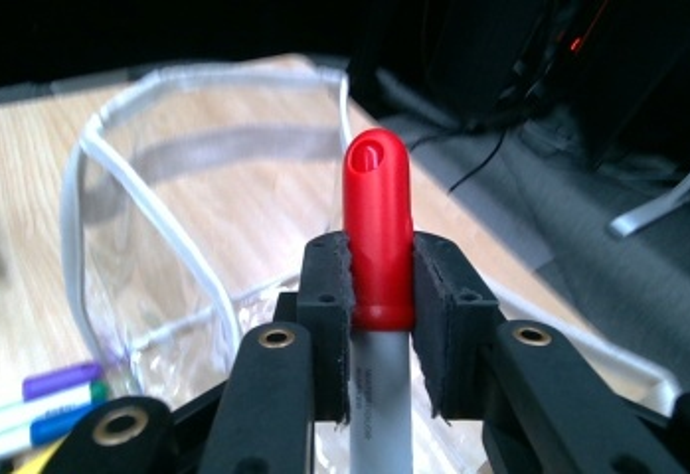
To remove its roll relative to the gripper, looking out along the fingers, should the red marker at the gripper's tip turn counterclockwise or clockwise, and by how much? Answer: Turn it clockwise by 4 degrees
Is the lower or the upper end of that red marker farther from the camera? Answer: The upper end
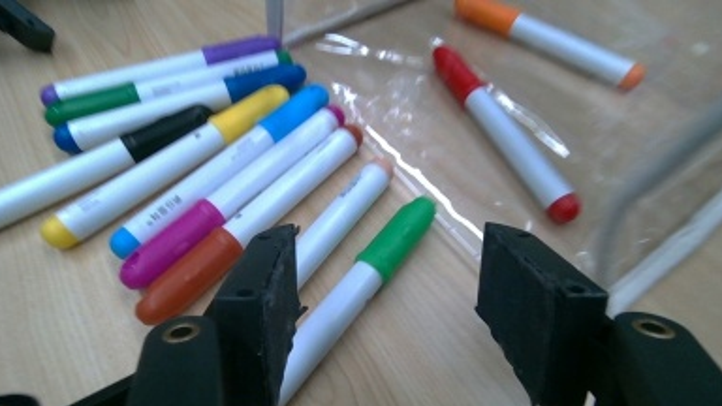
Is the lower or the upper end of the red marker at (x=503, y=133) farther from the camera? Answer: The upper end
